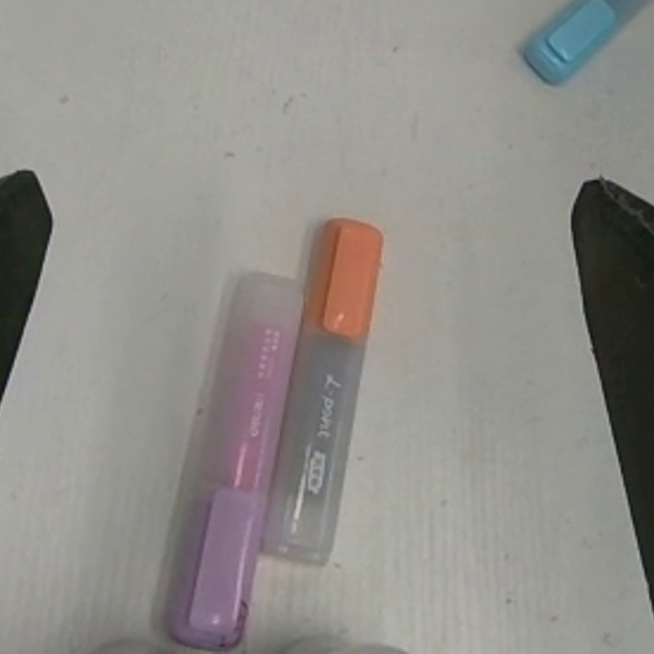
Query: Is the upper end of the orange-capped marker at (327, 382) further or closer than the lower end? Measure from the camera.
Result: Further
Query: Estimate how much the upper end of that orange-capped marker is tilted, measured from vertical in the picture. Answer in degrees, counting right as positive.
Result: 11
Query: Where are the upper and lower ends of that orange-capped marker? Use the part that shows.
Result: (357, 220) and (294, 561)
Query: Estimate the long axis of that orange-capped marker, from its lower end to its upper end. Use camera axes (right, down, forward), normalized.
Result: [0.19, -0.96, 0.21]
